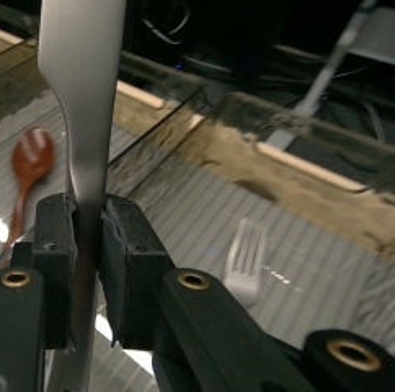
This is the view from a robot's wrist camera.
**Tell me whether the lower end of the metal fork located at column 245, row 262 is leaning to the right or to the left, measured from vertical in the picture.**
left

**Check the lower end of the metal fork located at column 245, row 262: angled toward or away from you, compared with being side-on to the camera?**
toward

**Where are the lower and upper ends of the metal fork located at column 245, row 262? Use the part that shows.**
column 238, row 305 and column 252, row 219

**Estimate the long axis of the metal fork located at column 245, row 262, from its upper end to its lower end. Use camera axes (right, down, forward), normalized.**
[-0.19, 0.62, -0.76]

